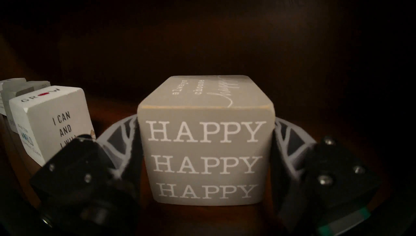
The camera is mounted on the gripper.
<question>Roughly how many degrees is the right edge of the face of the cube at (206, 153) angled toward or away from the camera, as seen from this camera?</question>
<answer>toward the camera by 2 degrees</answer>
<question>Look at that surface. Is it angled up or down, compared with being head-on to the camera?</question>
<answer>down</answer>
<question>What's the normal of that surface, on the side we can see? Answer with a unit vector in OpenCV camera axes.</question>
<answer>x=-0.02, y=0.46, z=-0.89</answer>
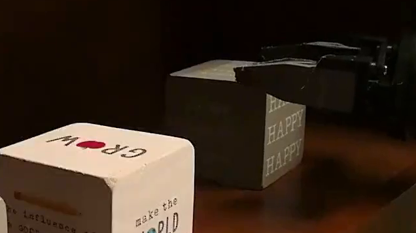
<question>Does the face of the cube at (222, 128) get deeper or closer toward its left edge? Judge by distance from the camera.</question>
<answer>deeper</answer>
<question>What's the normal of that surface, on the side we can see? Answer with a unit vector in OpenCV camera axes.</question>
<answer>x=-0.47, y=0.16, z=-0.87</answer>
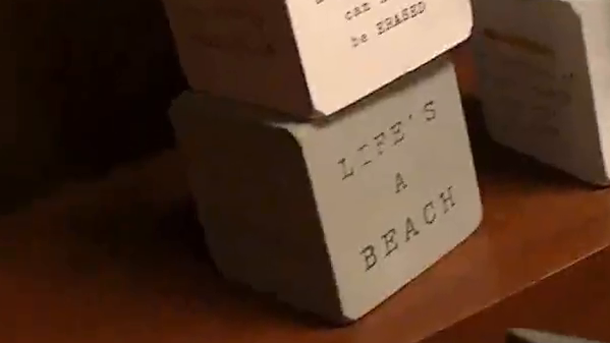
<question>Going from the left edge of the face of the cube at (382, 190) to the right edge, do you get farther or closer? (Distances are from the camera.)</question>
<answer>farther</answer>
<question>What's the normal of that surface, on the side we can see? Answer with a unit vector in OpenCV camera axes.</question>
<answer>x=0.66, y=0.16, z=-0.73</answer>
